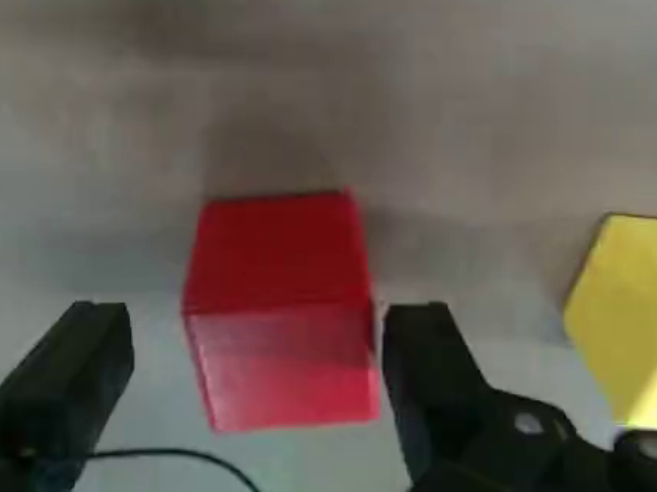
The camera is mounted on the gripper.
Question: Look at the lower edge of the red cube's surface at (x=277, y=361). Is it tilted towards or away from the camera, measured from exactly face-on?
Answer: Away from the camera.

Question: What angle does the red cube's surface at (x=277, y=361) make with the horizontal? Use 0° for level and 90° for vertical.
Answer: 0°.

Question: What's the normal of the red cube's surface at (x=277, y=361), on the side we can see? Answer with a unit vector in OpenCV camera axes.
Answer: (0.09, 0.61, -0.79)

